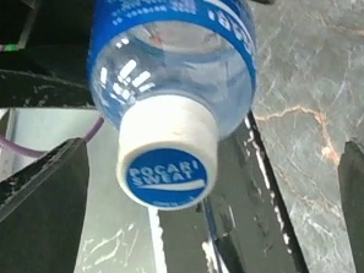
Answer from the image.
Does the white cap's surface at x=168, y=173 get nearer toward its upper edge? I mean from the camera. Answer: Yes
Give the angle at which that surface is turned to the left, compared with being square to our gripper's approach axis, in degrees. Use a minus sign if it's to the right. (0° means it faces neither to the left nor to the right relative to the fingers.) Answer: 0
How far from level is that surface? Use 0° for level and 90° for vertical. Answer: 72 degrees
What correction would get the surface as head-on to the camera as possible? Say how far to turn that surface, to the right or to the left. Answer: Turn it 6 degrees to the right
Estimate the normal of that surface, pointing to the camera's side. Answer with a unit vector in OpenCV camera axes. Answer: x=-0.06, y=0.60, z=-0.80
